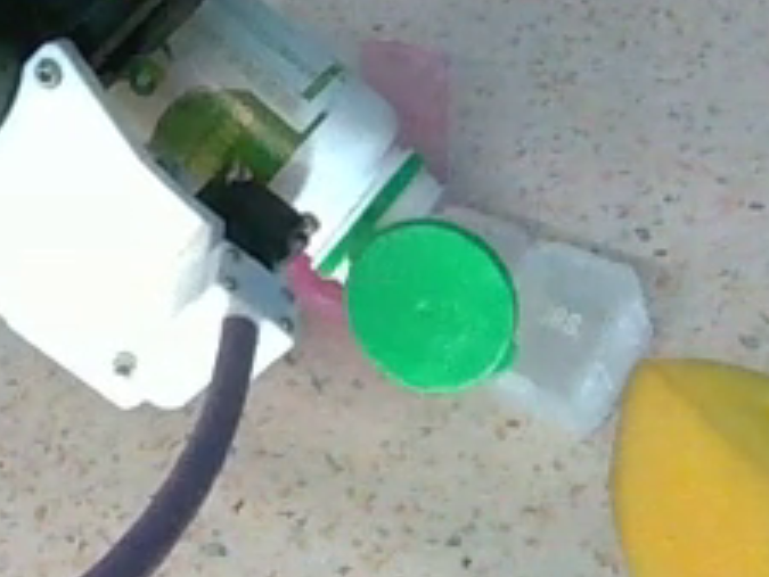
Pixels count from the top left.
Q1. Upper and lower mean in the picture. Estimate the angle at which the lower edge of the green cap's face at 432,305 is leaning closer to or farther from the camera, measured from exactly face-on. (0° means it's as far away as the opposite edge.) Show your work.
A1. Normal (right, down, forward): (-0.14, 0.24, -0.96)
Result: Farther by 14°.

